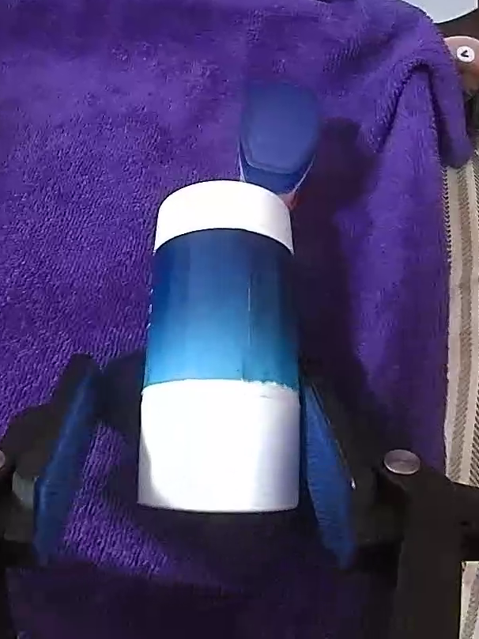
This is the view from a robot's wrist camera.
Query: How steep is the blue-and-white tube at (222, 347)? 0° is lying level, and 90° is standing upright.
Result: 1°
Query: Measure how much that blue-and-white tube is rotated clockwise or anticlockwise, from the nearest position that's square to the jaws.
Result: 0°
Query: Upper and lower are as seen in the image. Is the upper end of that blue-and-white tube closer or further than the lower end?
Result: further
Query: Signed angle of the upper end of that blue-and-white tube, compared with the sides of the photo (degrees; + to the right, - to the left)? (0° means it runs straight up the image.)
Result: -1
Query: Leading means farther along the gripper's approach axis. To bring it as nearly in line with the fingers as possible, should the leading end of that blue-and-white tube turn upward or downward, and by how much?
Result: turn it downward by 48°
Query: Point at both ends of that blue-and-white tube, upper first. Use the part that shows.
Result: (218, 181) and (224, 513)
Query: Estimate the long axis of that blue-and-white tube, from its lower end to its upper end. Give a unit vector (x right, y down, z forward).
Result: [-0.04, -0.95, 0.31]
